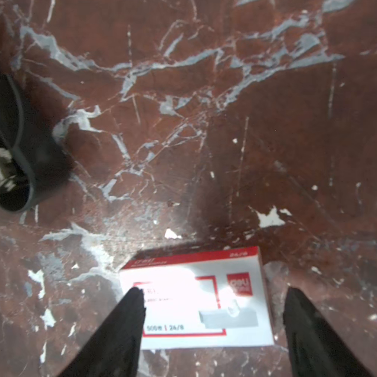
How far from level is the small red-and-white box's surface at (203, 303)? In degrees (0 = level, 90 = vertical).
2°

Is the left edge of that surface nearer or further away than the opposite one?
further away

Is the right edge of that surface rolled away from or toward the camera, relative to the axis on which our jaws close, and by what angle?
12° toward the camera

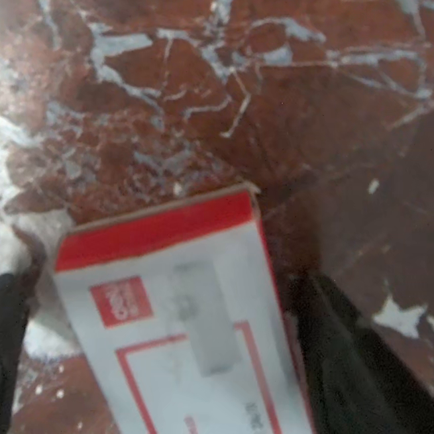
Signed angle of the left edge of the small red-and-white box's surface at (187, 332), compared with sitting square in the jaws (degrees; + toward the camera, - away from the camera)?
-1

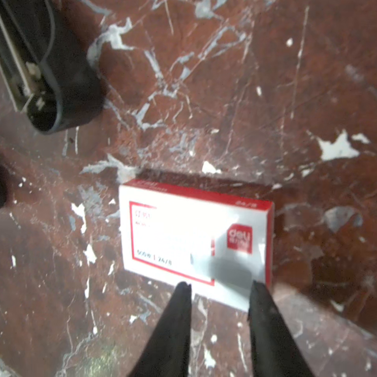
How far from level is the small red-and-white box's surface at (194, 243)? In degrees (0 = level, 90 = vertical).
1°

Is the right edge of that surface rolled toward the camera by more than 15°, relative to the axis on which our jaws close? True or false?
true

